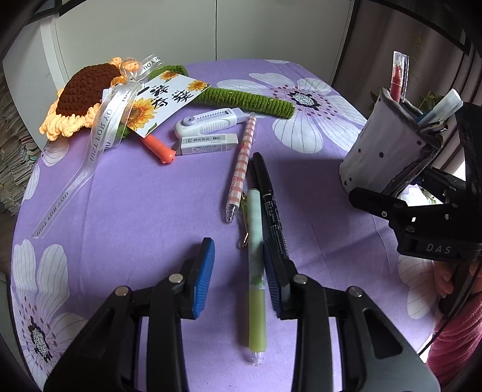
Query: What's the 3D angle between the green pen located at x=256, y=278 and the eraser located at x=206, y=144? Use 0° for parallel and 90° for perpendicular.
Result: 80°
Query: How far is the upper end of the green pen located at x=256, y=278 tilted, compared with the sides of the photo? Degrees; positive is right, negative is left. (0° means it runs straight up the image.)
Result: -2
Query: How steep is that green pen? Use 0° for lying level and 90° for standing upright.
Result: 1°
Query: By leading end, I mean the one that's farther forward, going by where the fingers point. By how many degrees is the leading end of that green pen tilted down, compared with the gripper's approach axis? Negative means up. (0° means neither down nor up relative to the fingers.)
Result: -44
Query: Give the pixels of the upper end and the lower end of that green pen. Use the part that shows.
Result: x=252, y=188 and x=258, y=366
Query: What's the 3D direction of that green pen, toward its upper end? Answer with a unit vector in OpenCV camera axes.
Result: [-0.01, -0.86, 0.51]
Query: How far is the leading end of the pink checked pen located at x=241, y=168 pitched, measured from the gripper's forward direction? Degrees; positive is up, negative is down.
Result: 44
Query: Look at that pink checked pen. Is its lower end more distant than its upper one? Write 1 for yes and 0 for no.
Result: 0
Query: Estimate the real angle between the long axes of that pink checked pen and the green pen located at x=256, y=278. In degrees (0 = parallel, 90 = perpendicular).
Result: 11°
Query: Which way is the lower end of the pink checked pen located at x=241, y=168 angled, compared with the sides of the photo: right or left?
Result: Left
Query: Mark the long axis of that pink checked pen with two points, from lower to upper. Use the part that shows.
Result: x=228, y=223 and x=253, y=113
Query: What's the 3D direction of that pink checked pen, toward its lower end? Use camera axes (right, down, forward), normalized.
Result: [-0.17, 0.84, -0.51]
